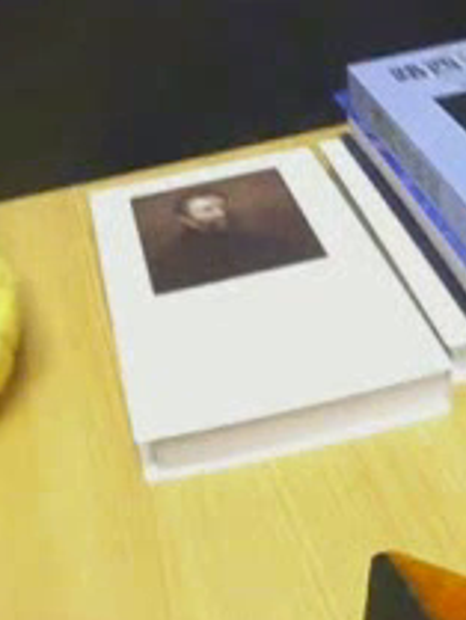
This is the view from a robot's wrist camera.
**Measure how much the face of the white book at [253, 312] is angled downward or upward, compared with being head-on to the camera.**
Up by 50°.

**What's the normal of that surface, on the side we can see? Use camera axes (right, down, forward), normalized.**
x=-0.15, y=-0.76, z=-0.64

